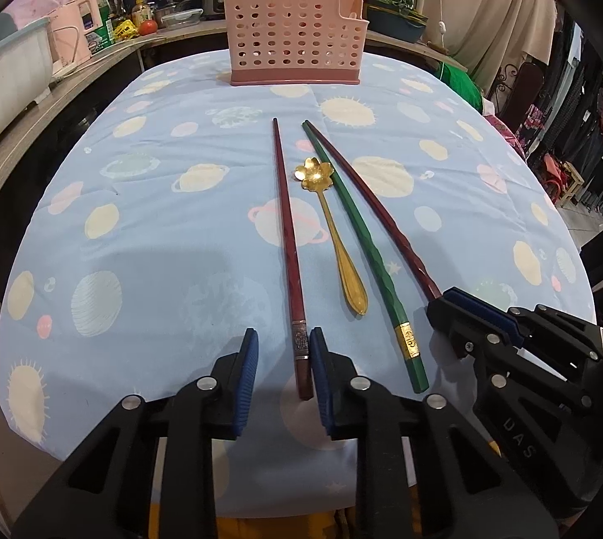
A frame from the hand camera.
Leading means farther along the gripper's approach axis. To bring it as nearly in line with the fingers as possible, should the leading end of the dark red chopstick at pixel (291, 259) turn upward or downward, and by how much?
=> turn it down by 47 degrees
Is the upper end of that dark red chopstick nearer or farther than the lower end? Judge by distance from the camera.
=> farther
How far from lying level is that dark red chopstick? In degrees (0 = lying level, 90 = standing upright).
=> 0 degrees
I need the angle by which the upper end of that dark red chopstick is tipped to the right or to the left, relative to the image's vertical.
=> left by 6 degrees
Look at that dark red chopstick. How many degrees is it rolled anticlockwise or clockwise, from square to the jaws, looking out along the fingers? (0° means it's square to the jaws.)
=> anticlockwise by 6 degrees
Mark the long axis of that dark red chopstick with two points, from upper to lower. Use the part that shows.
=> (274, 118) and (305, 400)
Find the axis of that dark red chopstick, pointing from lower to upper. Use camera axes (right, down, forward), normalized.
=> [-0.11, -0.89, 0.45]
